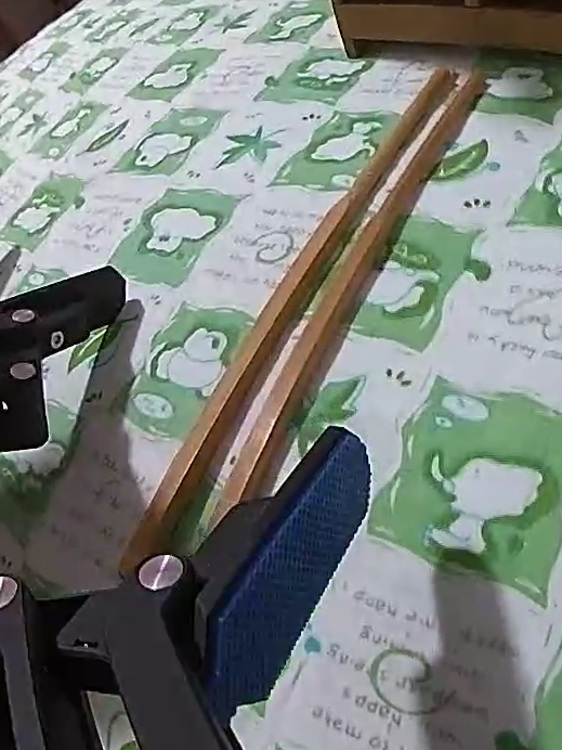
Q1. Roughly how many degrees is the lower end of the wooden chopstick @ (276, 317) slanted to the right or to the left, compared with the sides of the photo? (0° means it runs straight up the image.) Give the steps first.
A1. Ends: lower (136, 579); upper (451, 71)
Result: 32 degrees to the left.

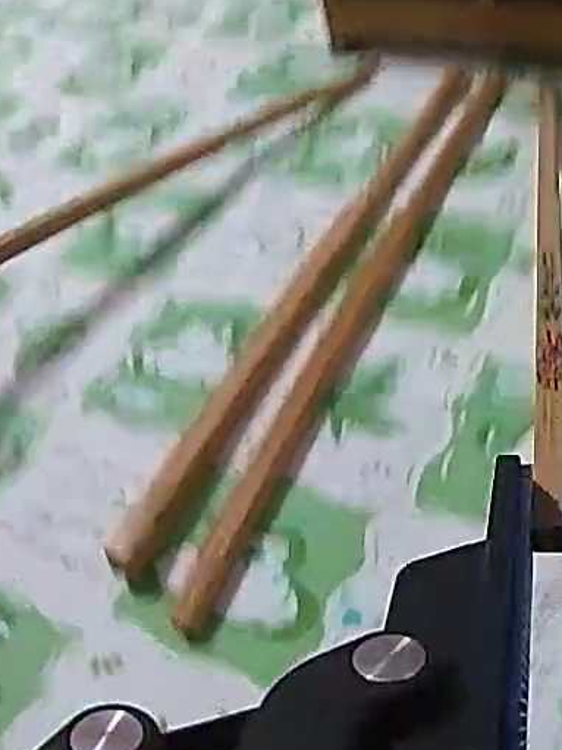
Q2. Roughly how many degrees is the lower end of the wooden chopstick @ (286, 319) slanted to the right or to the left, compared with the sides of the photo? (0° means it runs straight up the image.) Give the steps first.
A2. Ends: lower (120, 571); upper (464, 74)
Result: 35 degrees to the left.

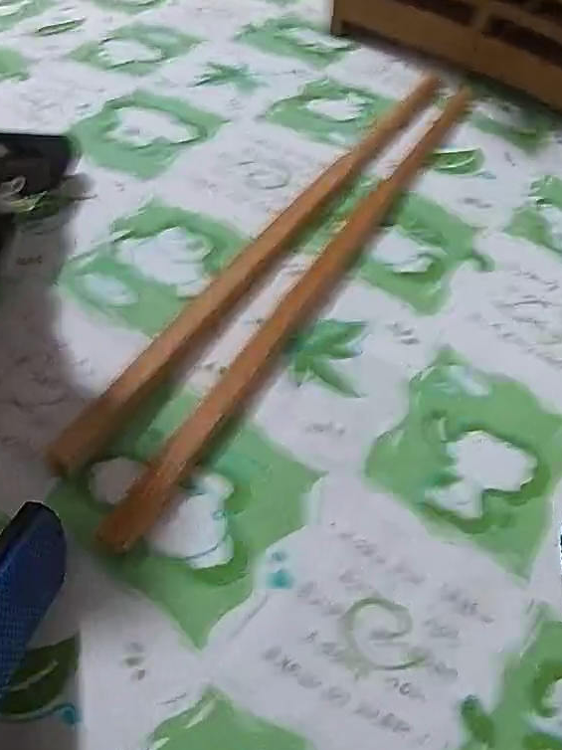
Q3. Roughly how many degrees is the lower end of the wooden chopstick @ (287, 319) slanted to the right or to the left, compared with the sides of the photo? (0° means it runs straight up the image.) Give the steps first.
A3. Ends: lower (107, 549); upper (471, 90)
Result: 38 degrees to the left.

